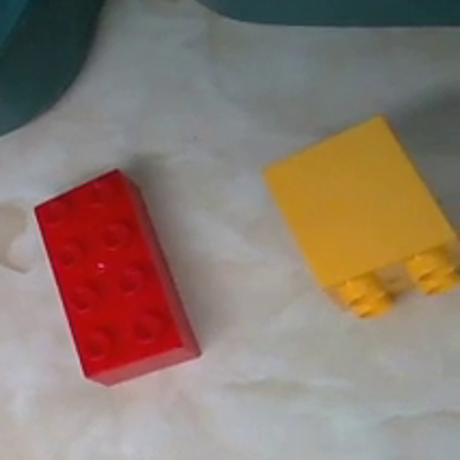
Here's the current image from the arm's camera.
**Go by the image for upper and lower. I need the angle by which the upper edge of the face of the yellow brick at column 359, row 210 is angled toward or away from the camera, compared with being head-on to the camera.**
away from the camera by 17 deg

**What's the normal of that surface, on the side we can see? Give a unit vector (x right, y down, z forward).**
[-0.26, -0.27, -0.93]

